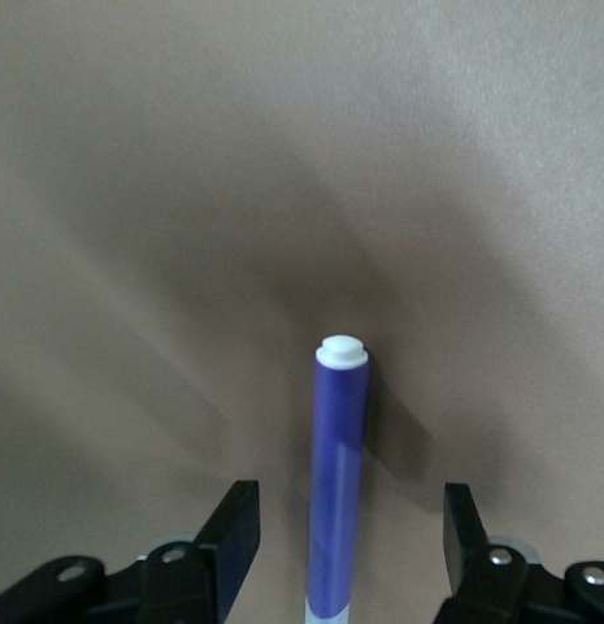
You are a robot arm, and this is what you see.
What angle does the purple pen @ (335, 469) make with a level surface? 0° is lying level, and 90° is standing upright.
1°
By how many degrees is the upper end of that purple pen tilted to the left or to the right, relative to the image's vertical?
to the right by 3°
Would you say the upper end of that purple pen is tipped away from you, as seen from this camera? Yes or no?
no
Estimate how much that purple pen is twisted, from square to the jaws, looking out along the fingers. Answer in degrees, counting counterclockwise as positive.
-6
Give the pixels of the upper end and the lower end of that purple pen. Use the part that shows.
(343, 335) and (326, 623)
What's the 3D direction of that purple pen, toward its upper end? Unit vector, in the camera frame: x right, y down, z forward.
(0.03, -0.95, -0.33)
